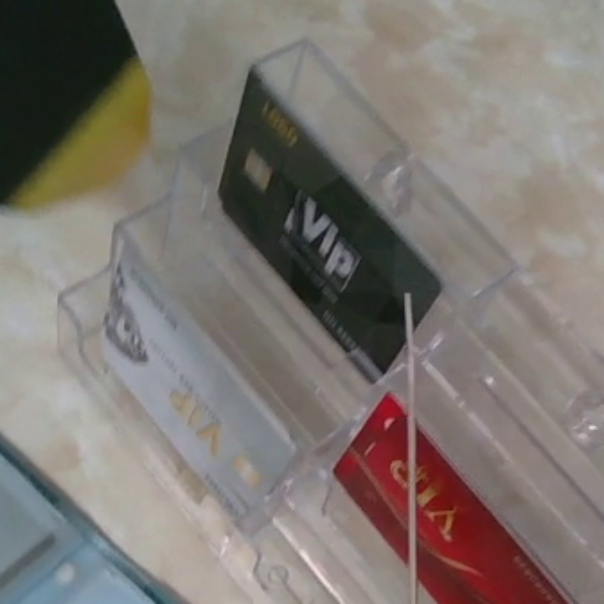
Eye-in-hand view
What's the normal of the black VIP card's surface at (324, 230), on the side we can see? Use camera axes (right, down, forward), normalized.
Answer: [-0.72, 0.33, -0.61]
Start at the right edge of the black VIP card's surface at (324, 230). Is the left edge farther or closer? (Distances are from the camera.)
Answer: Farther
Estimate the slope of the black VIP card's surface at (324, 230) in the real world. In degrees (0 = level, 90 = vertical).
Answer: 77 degrees
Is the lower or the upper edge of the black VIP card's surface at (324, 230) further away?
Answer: Lower
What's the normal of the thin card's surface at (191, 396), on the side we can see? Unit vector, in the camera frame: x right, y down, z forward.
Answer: [-0.69, 0.28, -0.66]
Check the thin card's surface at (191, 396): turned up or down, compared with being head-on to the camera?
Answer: Down
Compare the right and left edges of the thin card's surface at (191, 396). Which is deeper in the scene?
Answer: Left
